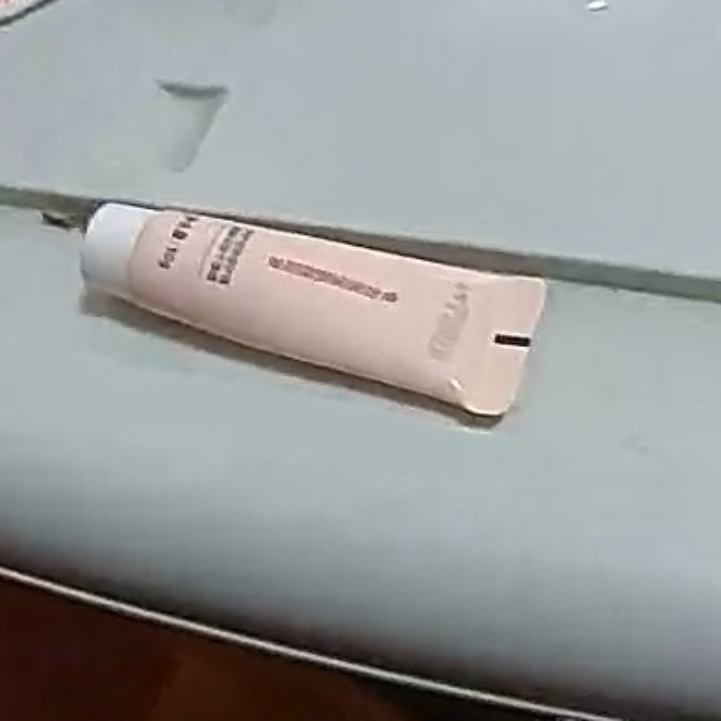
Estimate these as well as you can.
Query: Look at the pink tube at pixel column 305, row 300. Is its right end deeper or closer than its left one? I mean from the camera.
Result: Closer.
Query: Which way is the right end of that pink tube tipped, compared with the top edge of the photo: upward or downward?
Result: Downward.
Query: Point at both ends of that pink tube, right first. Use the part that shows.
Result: column 531, row 360 and column 79, row 242
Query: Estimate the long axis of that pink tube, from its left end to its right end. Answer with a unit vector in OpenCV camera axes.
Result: x=0.95, y=0.26, z=-0.17
